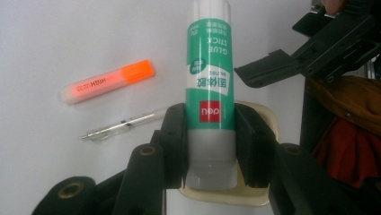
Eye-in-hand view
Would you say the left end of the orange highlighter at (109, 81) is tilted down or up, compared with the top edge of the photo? down
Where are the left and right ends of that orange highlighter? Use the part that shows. (61, 97) and (152, 67)
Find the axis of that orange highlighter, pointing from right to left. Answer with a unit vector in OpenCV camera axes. (-0.90, 0.36, -0.23)
